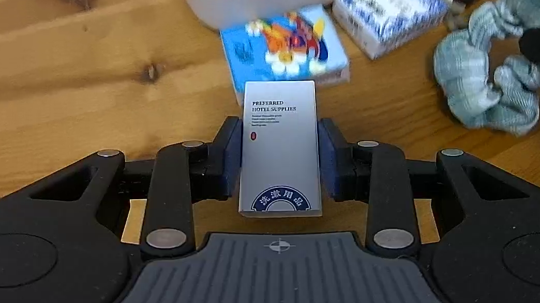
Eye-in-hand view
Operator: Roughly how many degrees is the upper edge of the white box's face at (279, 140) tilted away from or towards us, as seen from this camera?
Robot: away by 24°
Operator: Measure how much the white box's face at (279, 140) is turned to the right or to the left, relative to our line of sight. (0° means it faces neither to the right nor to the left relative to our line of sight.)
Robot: left by 1°
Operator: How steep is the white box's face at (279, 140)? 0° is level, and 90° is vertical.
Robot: 3°
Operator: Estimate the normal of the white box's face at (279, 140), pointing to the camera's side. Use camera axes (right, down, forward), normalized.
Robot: x=-0.03, y=-0.39, z=-0.92
